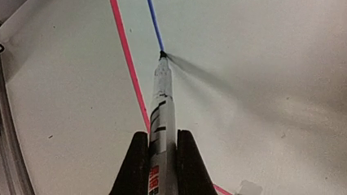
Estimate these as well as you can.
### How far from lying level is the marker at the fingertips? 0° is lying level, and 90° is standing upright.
28 deg

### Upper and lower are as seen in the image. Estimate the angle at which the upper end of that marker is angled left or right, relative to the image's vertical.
0 deg

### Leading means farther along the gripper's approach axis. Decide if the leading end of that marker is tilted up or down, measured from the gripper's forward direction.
down

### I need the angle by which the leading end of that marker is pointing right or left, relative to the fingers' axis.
0 deg

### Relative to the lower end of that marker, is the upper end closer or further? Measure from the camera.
further

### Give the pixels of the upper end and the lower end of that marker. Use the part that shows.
(162, 50) and (162, 194)

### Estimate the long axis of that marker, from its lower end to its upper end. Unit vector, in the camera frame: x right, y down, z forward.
(-0.03, -0.59, 0.80)

